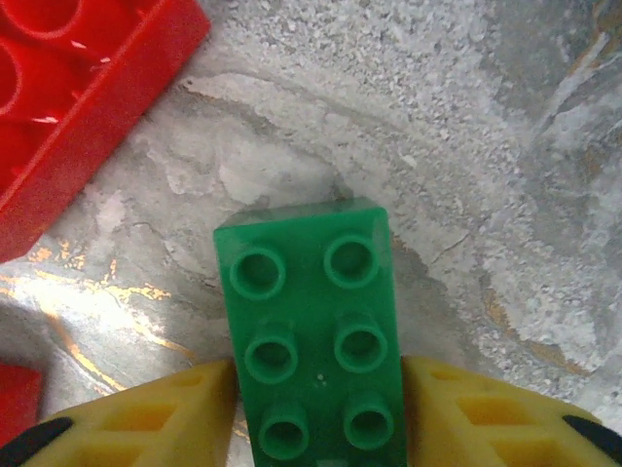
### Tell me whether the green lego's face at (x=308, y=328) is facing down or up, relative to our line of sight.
down

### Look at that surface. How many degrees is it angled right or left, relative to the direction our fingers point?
right by 1 degree

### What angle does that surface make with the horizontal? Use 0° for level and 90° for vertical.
1 degree

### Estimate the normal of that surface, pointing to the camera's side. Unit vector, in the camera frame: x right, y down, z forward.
(0.02, 0.18, -0.98)

